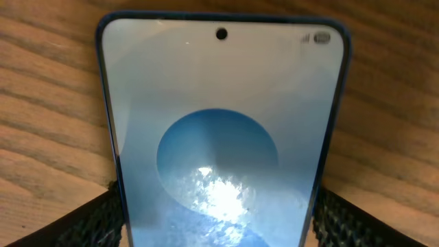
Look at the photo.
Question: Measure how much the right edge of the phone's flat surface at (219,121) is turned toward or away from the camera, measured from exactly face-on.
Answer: 3 degrees toward

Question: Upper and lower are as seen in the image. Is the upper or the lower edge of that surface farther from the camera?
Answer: lower

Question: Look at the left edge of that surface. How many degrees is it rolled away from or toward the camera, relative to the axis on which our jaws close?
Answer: 2 degrees away

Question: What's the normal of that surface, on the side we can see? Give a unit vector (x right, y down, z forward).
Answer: (-0.05, 0.38, -0.92)

